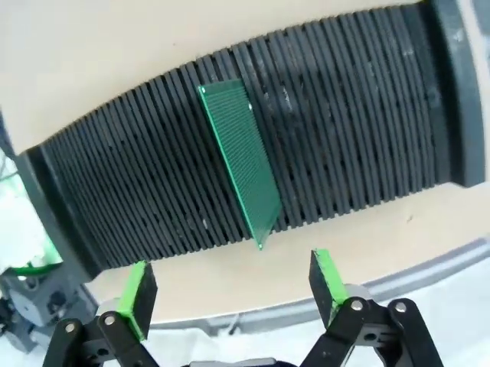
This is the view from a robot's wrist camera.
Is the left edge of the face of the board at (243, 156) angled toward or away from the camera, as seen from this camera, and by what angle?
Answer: Toward by 66 degrees.
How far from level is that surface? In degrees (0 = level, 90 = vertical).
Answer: 77 degrees.
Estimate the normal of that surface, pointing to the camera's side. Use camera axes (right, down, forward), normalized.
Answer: (0.89, -0.18, -0.41)
